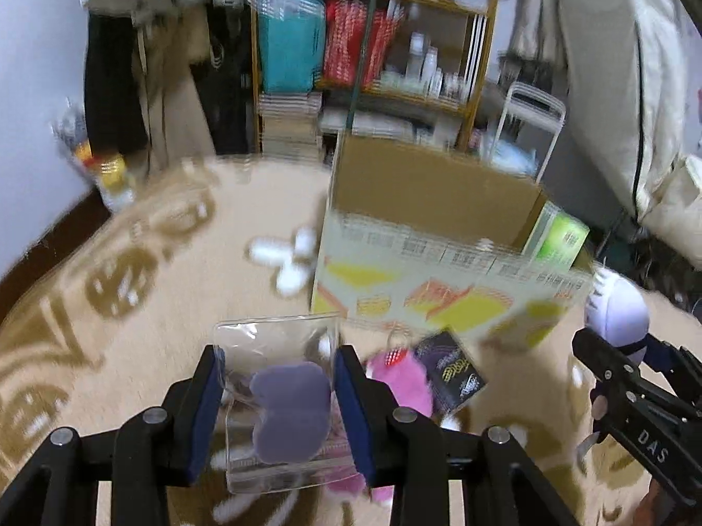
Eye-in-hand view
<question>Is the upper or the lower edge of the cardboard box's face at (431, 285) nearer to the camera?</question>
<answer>upper</answer>
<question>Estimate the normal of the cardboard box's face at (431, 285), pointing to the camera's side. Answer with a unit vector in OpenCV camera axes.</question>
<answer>(-0.06, 0.70, -0.71)</answer>
